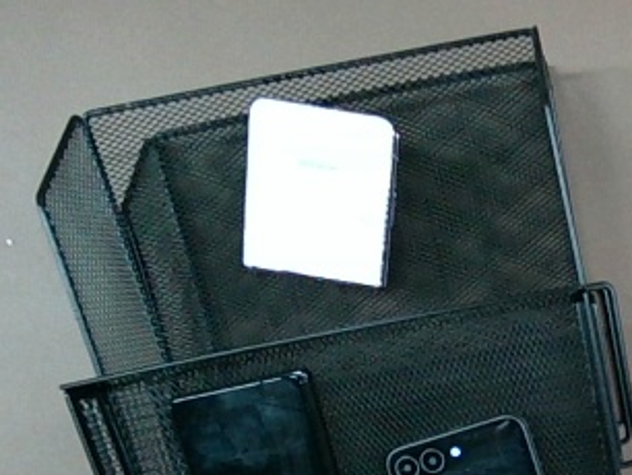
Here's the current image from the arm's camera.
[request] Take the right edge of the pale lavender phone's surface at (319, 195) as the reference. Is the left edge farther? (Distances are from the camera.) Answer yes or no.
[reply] yes
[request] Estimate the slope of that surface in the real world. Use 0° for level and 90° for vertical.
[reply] 9°
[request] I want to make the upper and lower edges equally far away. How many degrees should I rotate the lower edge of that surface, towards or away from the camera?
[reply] turn it 4° towards the camera
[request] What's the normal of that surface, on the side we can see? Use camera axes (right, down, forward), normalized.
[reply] (-0.26, 0.11, -0.96)
